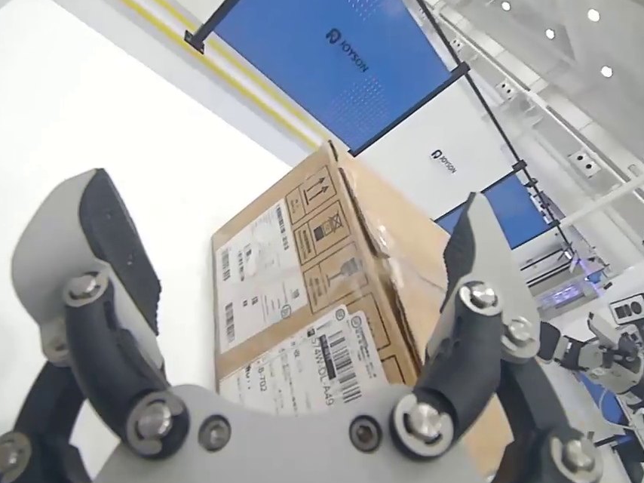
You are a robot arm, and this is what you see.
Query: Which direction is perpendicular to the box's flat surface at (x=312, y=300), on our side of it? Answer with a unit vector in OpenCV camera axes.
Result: [-0.57, -0.36, -0.74]
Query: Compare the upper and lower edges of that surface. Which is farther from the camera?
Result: Upper
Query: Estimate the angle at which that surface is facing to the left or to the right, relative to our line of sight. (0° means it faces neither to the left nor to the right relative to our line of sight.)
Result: Left by 38°
